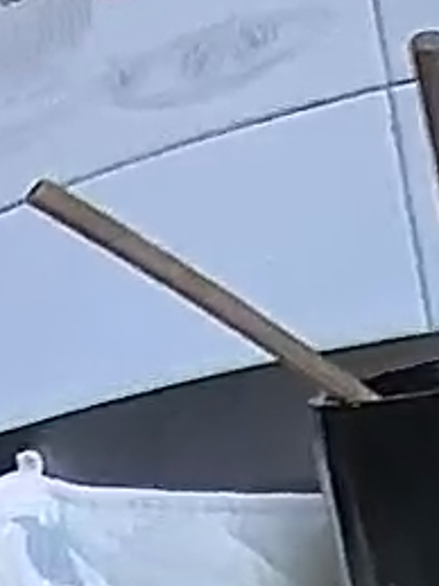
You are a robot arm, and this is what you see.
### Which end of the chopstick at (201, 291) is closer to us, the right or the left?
The left end

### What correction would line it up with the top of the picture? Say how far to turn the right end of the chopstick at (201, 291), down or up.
Turn it up by 33°

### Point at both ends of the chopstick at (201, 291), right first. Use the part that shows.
(368, 404) and (31, 187)

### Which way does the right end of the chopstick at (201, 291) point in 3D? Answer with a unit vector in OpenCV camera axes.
x=0.76, y=0.56, z=0.34

